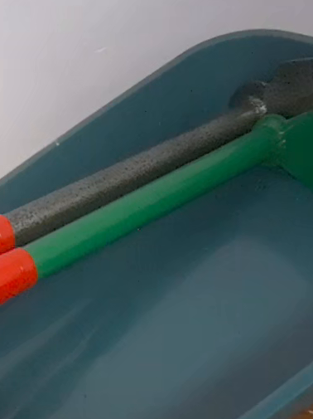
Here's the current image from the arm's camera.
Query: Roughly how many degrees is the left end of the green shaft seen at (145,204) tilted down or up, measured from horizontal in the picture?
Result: Down by 27°.
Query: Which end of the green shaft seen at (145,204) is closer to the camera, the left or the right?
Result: The left end.
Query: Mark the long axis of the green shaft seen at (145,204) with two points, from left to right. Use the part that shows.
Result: (31,263) and (282,133)
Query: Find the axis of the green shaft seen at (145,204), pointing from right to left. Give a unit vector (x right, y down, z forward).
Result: (-0.69, 0.31, -0.65)
